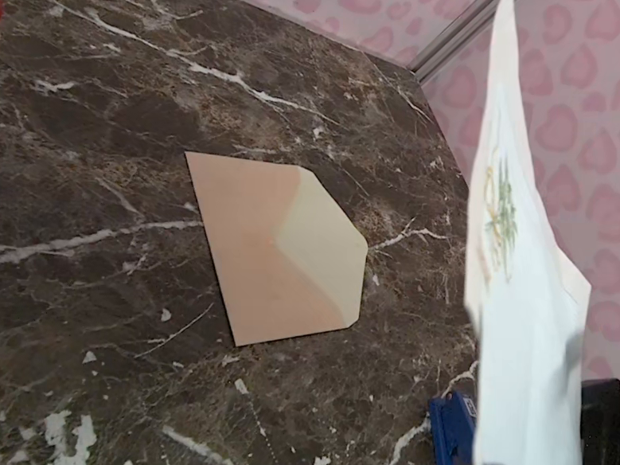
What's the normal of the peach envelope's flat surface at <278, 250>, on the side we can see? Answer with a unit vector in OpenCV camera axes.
(0.59, -0.50, -0.64)
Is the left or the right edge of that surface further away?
The right edge.
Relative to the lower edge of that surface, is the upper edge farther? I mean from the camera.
Yes.
